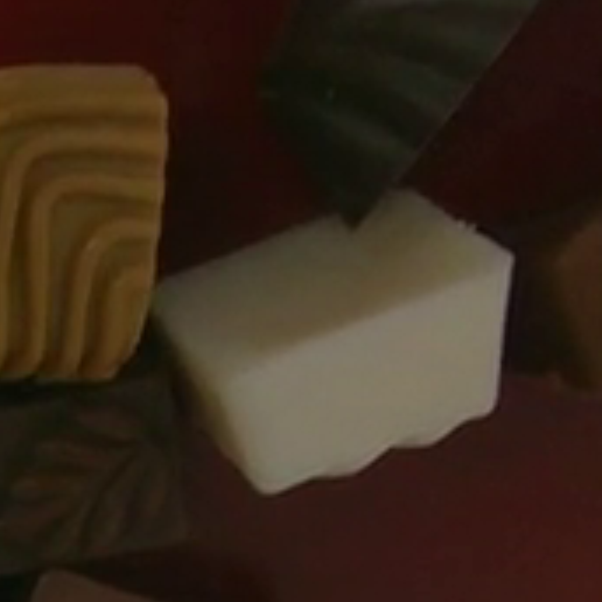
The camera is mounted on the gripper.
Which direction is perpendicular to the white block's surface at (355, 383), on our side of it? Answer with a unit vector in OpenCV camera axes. [0.33, 0.27, -0.90]
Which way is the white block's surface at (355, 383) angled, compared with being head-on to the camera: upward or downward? downward
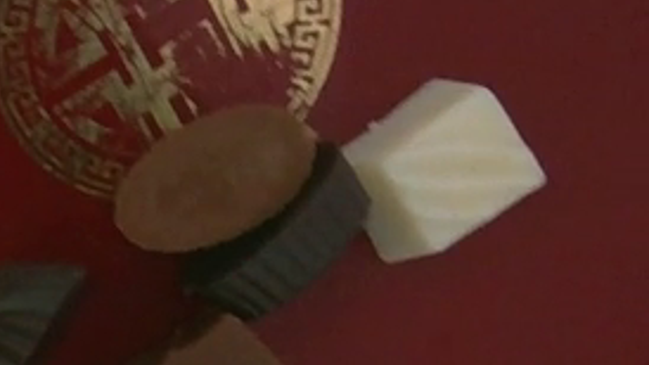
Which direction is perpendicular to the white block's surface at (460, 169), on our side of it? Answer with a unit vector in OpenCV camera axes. [0.46, -0.04, -0.89]
